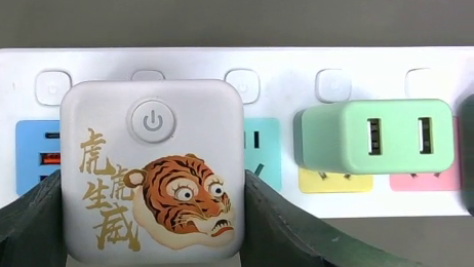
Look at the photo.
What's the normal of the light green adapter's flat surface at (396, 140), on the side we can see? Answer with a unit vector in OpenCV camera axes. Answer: (0.27, -0.03, -0.96)
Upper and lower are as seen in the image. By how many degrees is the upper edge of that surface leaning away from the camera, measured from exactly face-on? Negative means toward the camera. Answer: 1
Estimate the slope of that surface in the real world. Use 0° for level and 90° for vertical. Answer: 4°
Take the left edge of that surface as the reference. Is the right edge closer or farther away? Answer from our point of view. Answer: Farther away
